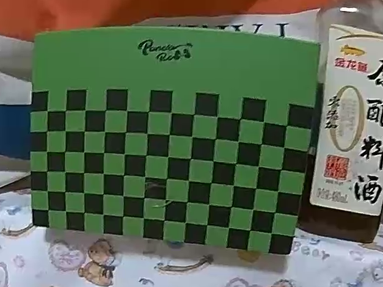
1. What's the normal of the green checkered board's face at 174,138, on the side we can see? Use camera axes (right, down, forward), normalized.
(-0.11, 0.09, -0.99)
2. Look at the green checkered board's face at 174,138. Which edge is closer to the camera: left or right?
The right edge
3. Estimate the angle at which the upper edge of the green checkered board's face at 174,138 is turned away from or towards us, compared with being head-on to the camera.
5 degrees towards us
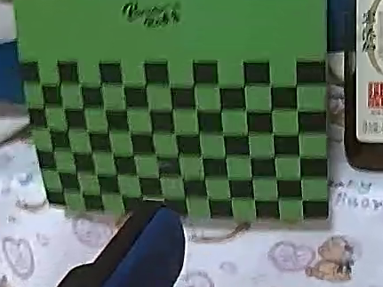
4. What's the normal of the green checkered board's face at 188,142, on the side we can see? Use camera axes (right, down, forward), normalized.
(-0.23, 0.43, -0.87)
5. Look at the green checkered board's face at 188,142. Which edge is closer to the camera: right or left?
The right edge
